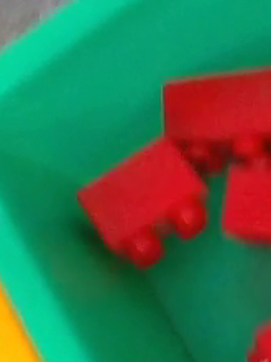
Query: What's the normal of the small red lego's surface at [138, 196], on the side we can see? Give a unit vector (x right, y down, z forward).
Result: x=-0.32, y=-0.25, z=-0.91
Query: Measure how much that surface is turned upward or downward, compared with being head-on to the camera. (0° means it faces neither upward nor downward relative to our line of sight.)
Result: 14 deg upward
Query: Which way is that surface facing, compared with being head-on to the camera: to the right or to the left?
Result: to the left
